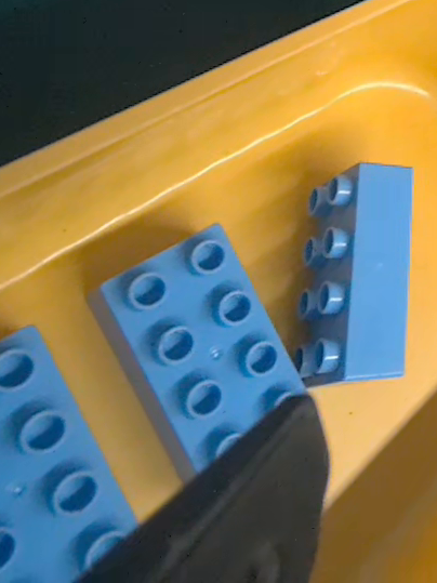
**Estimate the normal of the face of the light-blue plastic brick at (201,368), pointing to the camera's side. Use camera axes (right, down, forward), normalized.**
x=0.25, y=-0.12, z=-0.96

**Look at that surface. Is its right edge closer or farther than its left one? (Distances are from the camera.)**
Farther.

